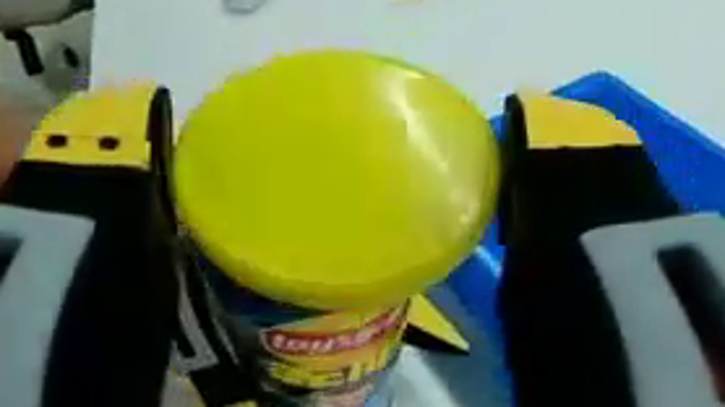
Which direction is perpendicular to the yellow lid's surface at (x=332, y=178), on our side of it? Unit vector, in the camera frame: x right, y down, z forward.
x=0.02, y=-0.35, z=-0.94

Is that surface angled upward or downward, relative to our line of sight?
Up

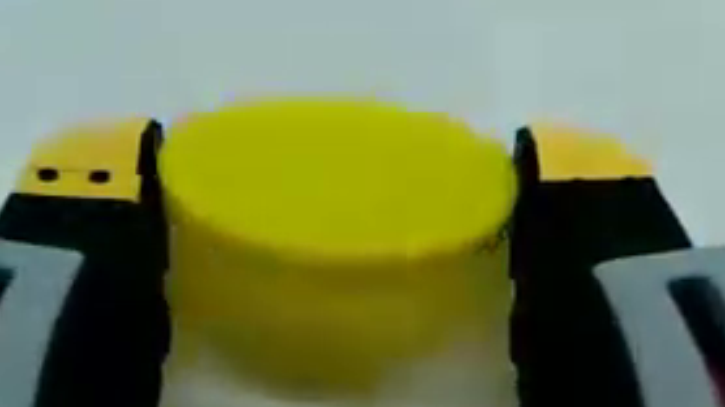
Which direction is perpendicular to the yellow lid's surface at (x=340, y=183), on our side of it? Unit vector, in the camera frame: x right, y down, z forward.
x=0.05, y=-0.72, z=-0.69

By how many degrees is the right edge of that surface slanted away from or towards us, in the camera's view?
3 degrees away

